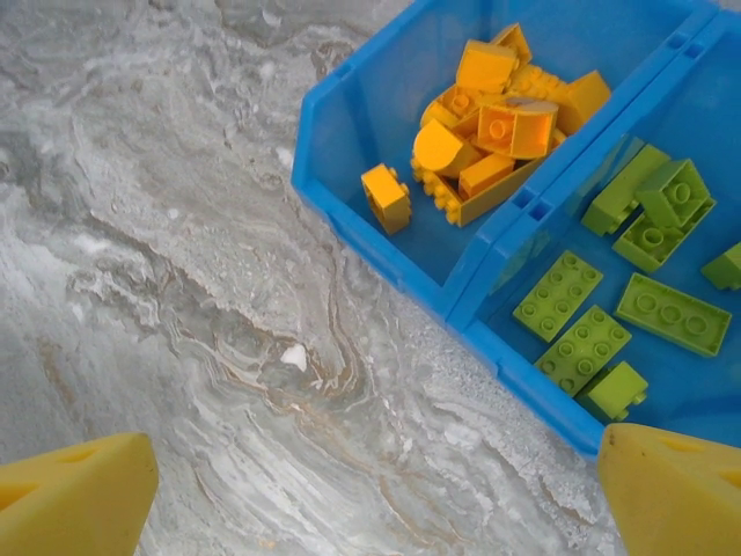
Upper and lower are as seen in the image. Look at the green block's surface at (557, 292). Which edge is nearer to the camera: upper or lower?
the lower edge
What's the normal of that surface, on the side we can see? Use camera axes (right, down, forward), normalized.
(-0.13, -0.29, -0.95)
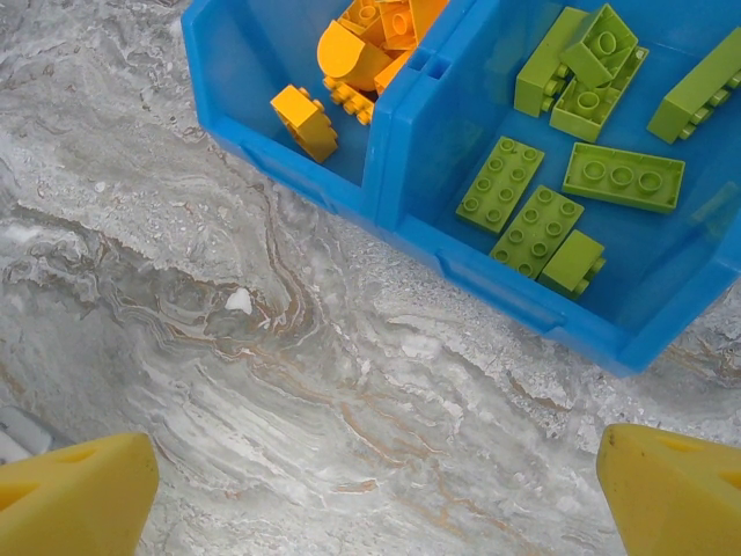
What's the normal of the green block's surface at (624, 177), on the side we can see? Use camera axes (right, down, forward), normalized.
(-0.24, -0.25, -0.94)
